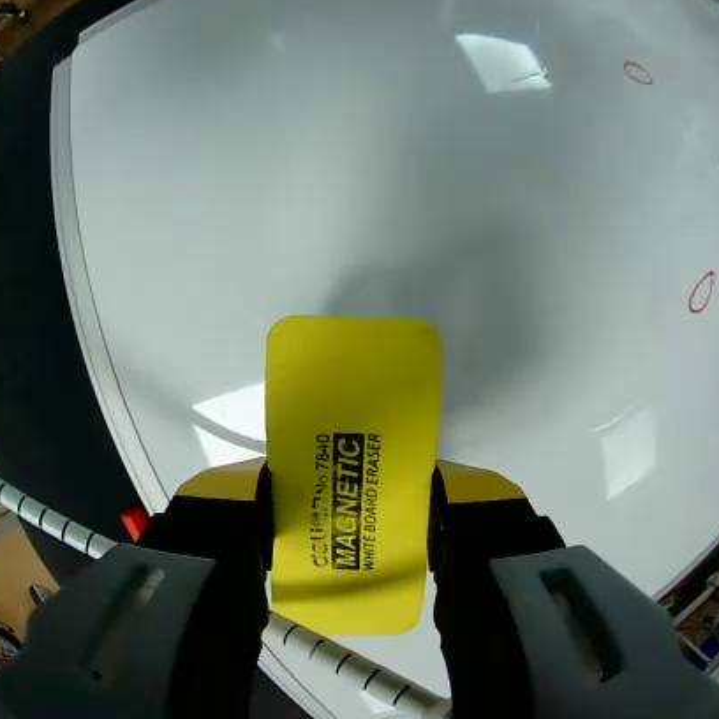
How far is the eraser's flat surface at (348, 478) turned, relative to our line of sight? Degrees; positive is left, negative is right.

-1

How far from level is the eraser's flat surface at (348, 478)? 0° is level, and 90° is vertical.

7 deg

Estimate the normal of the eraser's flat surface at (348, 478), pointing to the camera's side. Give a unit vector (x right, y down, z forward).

(0.05, 0.01, -1.00)

